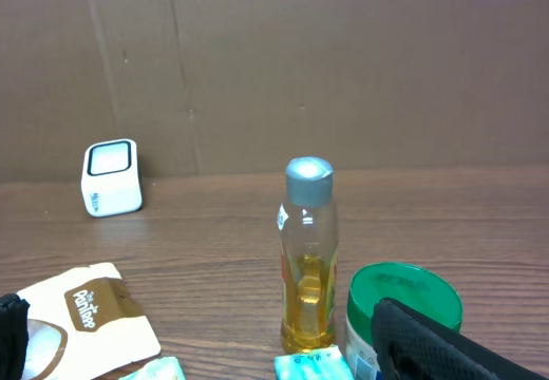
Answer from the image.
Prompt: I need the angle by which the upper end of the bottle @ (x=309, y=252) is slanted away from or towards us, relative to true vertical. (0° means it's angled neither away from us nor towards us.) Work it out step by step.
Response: Ends: upper (x=309, y=157); lower (x=309, y=355)
Axis, lower to upper (right, down, forward): [-0.04, -0.93, -0.37]
Up: [-0.04, -0.89, -0.45]
Result: Away by 5°

